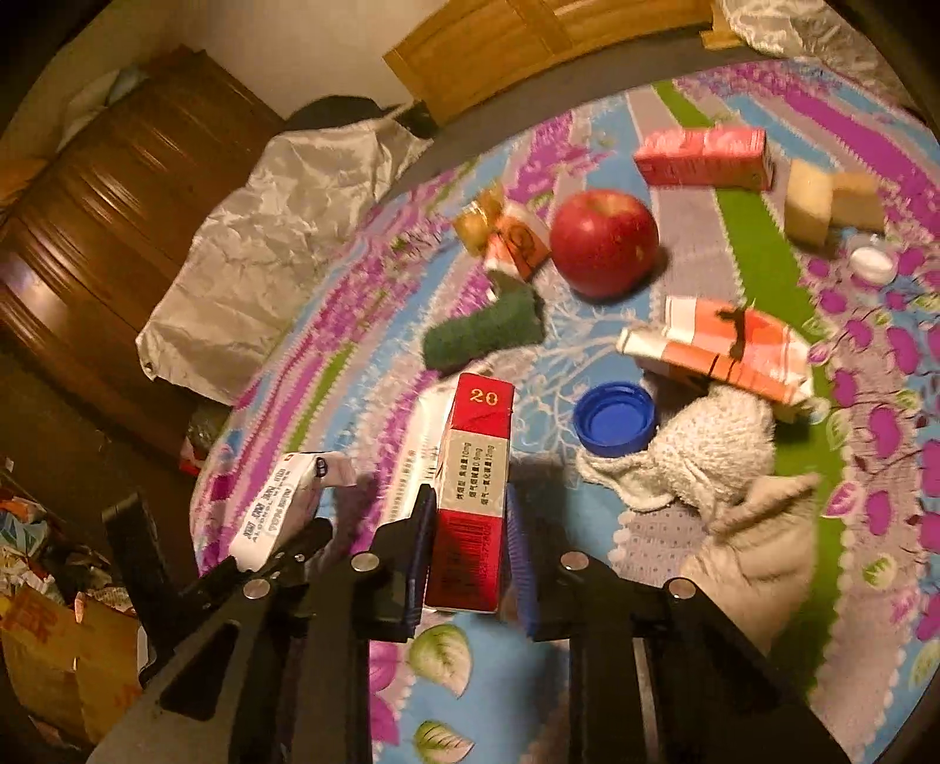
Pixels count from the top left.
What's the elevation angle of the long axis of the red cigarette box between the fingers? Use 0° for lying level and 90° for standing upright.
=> 0 deg.
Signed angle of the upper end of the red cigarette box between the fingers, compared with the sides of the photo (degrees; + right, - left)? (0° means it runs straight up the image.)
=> 7
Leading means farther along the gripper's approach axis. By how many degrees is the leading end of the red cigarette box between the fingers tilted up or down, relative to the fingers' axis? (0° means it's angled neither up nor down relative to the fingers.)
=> Up by 40 deg.
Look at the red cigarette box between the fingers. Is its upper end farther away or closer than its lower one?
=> Farther away.
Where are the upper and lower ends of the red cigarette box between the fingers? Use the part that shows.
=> [487, 375] and [459, 611]
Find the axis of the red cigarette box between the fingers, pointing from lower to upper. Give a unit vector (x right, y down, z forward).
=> x=0.11, y=-0.79, z=0.61
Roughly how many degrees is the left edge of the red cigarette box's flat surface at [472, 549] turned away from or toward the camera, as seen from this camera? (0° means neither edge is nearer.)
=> Toward by 8 deg.
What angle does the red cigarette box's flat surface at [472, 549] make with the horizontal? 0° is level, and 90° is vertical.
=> 43 deg.
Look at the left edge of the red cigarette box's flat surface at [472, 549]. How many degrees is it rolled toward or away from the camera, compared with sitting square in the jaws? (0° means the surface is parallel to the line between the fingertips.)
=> Toward by 8 deg.
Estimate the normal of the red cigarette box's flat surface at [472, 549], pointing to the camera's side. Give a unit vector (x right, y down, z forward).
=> x=0.14, y=-0.54, z=-0.83
